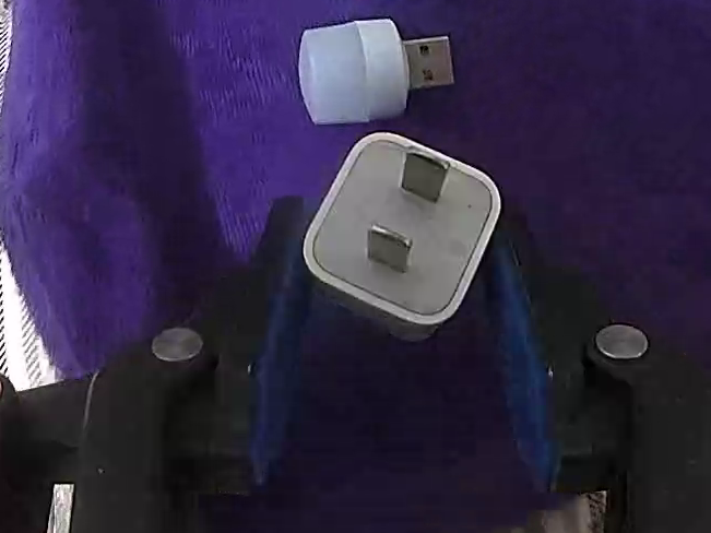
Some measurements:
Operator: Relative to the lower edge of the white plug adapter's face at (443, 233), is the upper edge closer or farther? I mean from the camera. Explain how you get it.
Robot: Normal (right, down, forward): [0.09, -0.13, -0.99]
Result: Farther.
